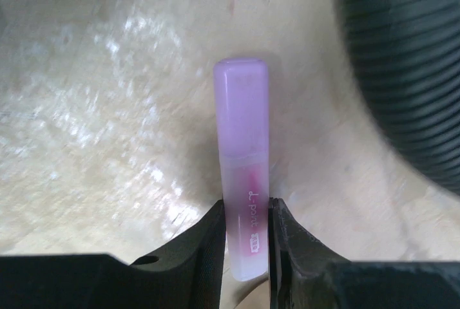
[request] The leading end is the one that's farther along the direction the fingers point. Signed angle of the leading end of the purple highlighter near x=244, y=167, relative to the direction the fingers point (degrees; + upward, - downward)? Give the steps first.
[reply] Ends: upper x=242, y=58; lower x=247, y=280
Axis, lower to upper (right, down, forward): [-0.04, -0.93, -0.36]
Fingers: [0.08, -0.74, 0.67]
Result: 63
